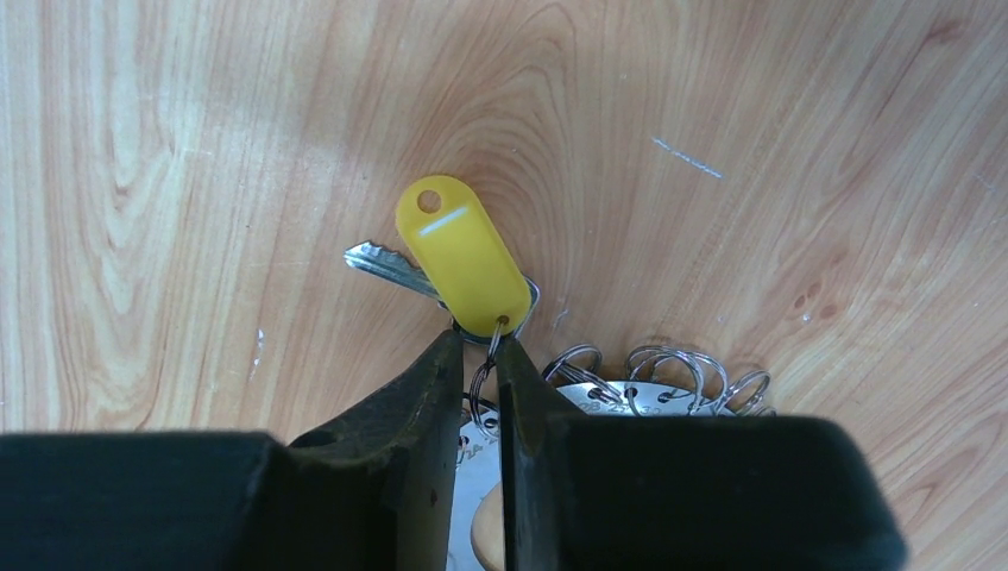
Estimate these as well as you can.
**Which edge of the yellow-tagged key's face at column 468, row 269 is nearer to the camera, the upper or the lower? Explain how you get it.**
Normal (right, down, forward): x=0.08, y=0.39, z=-0.92
Result: The upper edge

